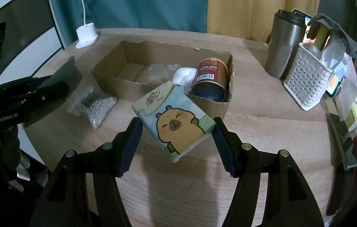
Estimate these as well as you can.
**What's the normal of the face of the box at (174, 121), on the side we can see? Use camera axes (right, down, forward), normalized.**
[-0.07, -0.43, -0.90]

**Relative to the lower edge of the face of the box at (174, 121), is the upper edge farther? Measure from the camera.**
Yes.

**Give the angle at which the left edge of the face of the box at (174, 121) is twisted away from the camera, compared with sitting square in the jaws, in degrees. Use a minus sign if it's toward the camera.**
5

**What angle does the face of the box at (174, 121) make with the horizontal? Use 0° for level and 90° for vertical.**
9°.

